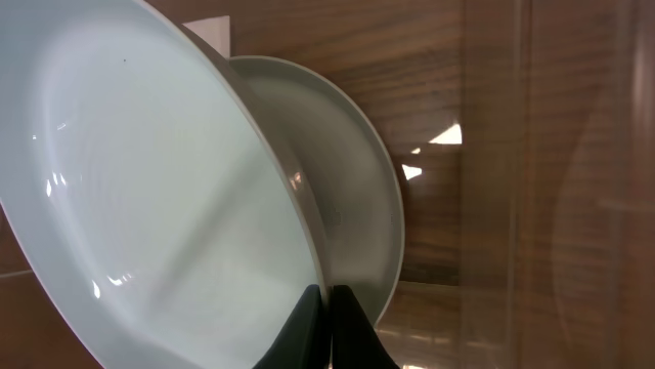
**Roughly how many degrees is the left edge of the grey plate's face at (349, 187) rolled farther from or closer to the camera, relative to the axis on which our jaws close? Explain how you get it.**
Normal (right, down, forward): x=-0.24, y=0.05, z=-0.97
Line between the fingertips: x=1.00, y=0.01, z=0.00
Result: farther from the camera by 14 degrees

